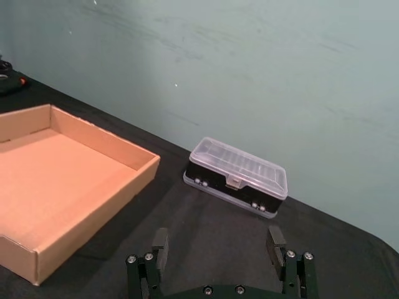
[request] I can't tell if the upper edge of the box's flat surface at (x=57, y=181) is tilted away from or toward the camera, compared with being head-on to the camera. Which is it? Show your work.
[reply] Normal (right, down, forward): (0.31, -0.85, -0.43)
Result: away
